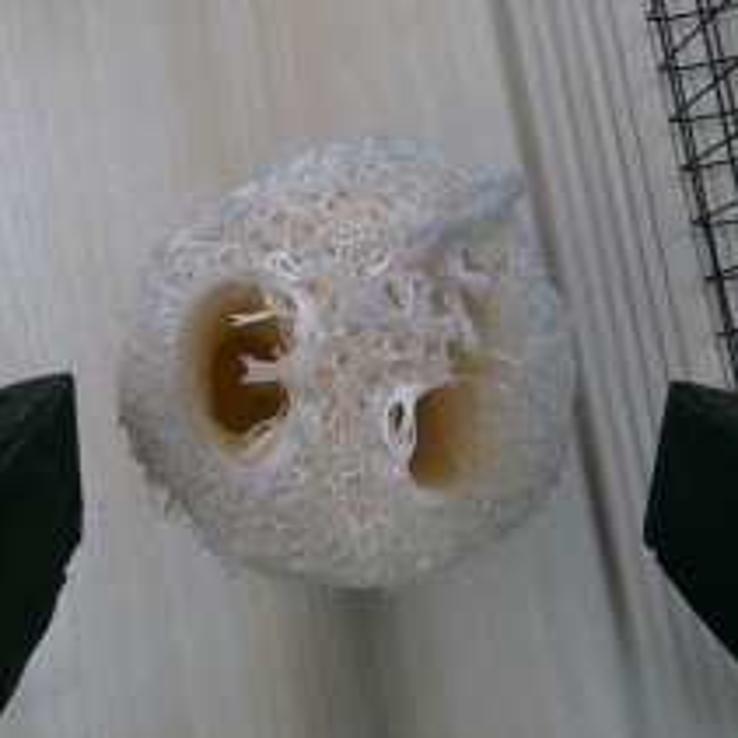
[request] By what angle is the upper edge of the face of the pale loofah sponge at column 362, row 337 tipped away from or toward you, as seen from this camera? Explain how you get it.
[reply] Normal (right, down, forward): [0.04, 0.06, -1.00]
Result: Toward by 1°.
